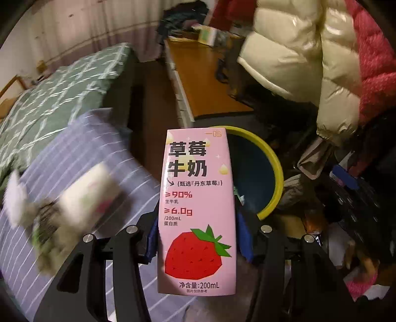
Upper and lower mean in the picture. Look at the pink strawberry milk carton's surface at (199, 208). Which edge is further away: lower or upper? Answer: upper
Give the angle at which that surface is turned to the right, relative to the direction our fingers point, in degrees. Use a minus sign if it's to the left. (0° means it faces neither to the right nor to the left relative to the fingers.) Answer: -4
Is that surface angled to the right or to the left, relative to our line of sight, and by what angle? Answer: left by 1°
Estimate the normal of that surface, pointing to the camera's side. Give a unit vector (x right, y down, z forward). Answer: x=-0.03, y=-0.49, z=-0.87
